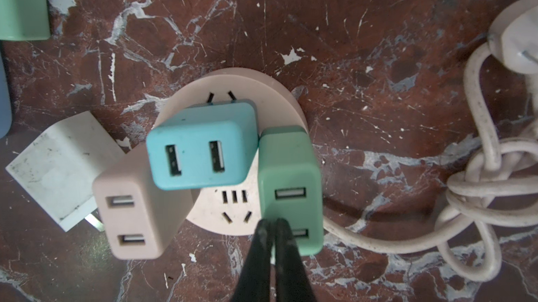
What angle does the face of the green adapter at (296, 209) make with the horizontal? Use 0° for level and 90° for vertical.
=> 5 degrees
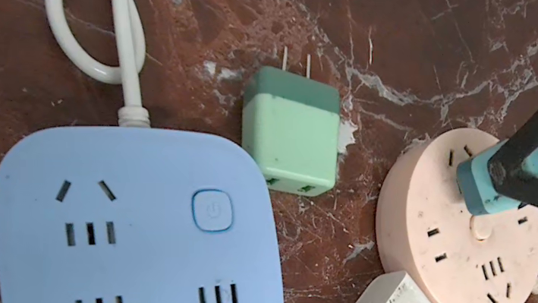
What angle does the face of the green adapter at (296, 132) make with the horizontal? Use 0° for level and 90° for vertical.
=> 3 degrees
